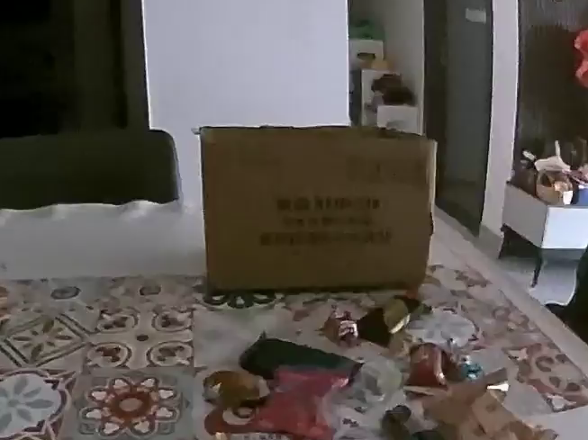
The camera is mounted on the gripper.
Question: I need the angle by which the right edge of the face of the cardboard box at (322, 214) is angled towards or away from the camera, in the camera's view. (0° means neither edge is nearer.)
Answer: away by 12°

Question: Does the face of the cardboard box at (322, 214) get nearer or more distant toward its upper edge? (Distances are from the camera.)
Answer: nearer

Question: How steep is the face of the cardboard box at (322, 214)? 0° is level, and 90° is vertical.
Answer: 88°

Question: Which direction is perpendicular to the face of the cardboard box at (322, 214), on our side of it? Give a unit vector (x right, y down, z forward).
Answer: [0.15, 0.27, -0.95]

